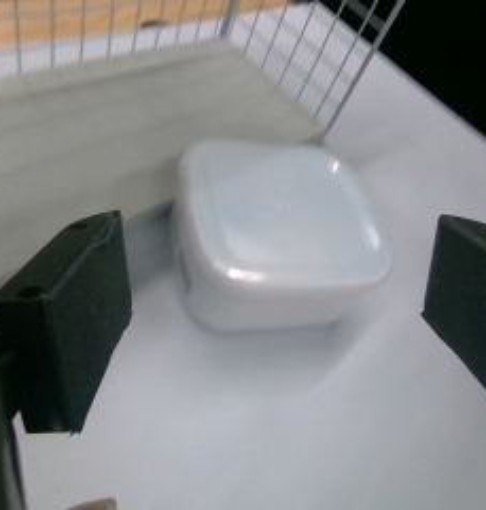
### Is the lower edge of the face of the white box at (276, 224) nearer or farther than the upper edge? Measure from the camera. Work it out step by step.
Normal (right, down, forward): [0.32, -0.58, -0.75]
Result: Nearer

